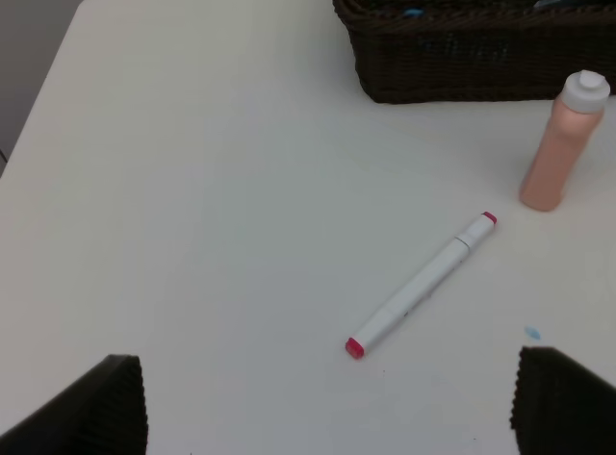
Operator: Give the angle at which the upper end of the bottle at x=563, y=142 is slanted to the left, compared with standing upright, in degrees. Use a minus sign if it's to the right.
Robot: 3
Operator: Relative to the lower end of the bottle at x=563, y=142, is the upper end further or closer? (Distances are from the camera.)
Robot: Closer
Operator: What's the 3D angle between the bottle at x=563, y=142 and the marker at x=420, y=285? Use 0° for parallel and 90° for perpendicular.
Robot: 79°
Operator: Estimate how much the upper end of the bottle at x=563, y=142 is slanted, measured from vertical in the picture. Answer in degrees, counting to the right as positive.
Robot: 22
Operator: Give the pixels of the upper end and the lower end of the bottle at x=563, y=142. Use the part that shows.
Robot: x=592, y=71 and x=536, y=209
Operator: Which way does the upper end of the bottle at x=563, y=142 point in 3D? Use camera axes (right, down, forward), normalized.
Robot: x=0.02, y=-0.71, z=-0.70
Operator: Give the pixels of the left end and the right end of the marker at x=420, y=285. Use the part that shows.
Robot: x=350, y=354 and x=492, y=215
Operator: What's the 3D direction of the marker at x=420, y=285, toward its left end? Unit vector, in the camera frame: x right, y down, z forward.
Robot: x=-0.72, y=0.59, z=-0.37
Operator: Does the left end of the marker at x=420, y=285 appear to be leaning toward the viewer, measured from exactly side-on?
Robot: Yes
